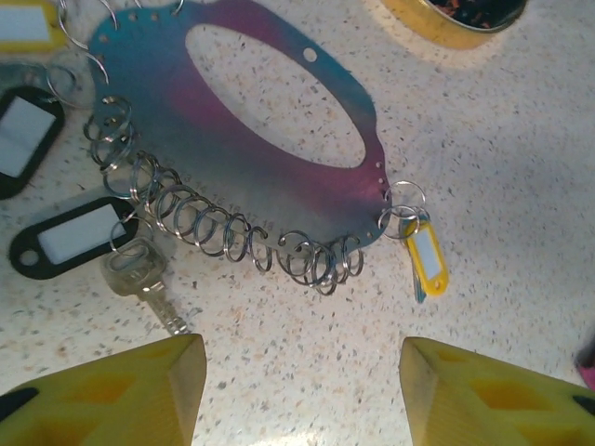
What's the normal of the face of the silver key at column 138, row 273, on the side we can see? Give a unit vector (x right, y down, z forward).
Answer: (0.35, -0.14, -0.93)
